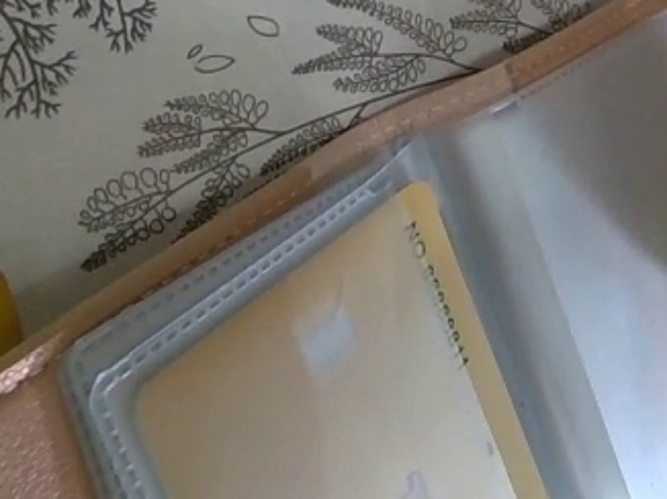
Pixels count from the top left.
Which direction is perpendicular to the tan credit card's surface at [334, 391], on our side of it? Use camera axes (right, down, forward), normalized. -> (0.40, 0.09, -0.91)
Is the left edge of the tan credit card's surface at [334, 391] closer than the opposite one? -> Yes.
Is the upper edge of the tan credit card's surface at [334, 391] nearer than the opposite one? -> Yes.
